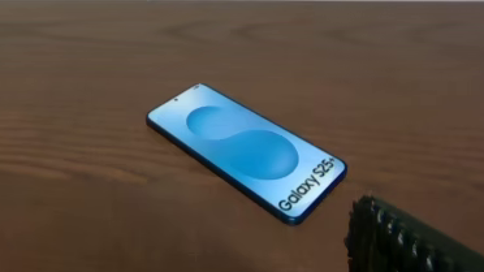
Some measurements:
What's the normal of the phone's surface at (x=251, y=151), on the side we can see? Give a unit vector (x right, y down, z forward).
(0.08, -0.74, -0.67)
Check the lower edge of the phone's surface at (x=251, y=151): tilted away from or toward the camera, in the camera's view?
toward the camera
